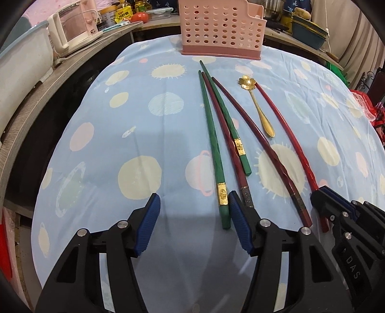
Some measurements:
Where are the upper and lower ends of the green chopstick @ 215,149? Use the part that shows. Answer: 199,70 and 226,229
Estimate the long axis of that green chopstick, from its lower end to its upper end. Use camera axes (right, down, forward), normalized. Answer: x=-0.07, y=-0.87, z=0.50
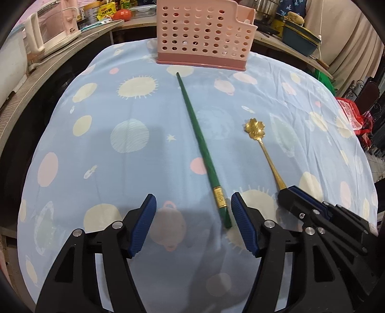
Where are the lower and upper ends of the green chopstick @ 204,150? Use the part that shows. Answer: 228,228 and 176,72
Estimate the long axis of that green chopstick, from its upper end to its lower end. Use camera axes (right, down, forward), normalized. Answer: x=0.25, y=0.86, z=-0.45
